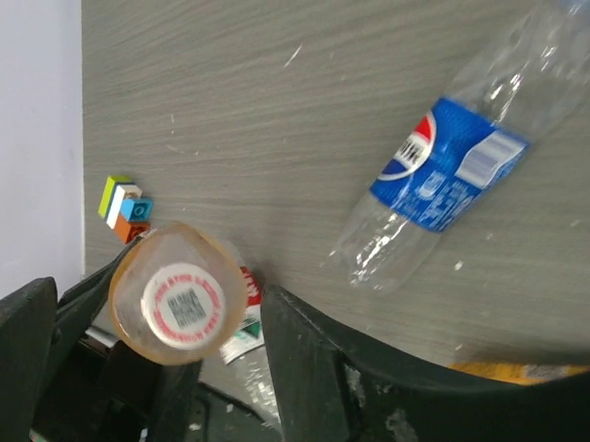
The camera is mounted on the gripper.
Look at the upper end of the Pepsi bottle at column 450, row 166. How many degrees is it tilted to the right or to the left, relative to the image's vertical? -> 40° right
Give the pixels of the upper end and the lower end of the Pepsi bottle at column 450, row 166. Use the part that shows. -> column 589, row 0 and column 352, row 285
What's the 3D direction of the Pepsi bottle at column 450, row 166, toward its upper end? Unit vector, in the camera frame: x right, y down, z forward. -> (0.53, -0.80, -0.27)
